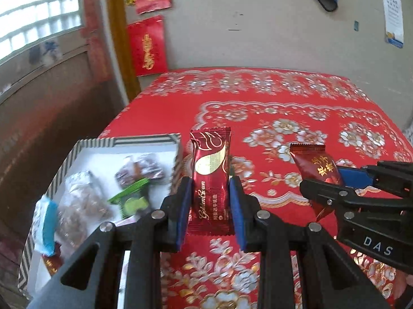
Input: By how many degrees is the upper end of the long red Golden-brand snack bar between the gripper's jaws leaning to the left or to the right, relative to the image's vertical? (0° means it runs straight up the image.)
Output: 1 deg left
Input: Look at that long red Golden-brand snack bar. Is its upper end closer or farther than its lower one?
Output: farther
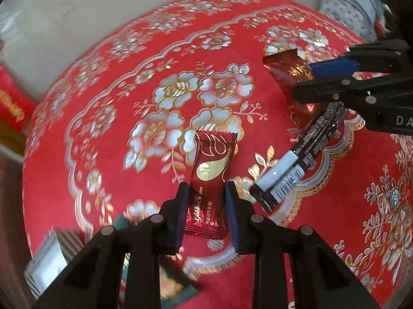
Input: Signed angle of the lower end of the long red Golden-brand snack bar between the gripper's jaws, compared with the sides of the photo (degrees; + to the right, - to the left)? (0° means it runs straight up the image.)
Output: -7
